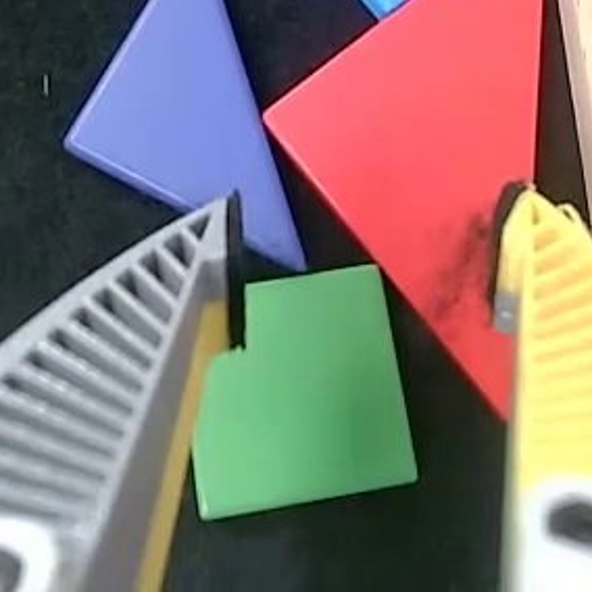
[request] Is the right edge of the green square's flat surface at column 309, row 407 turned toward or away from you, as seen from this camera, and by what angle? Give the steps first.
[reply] Normal (right, down, forward): (0.03, -0.04, -1.00)
Result: away from me by 2 deg
